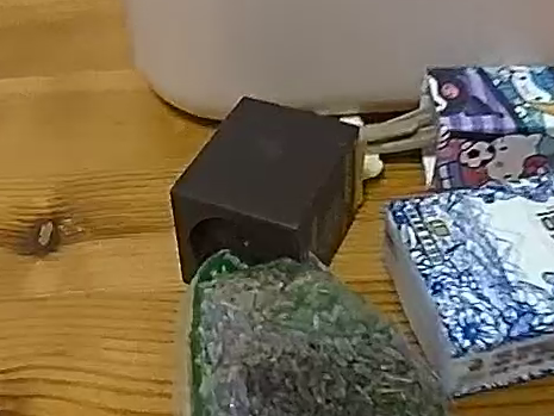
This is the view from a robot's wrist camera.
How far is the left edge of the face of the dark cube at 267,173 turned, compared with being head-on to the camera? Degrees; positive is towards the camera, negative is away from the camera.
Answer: -4
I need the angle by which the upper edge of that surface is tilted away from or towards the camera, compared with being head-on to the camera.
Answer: away from the camera by 48°
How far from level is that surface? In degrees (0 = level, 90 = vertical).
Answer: 1°
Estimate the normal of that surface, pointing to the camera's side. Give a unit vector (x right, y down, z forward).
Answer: x=-0.04, y=-0.72, z=-0.69
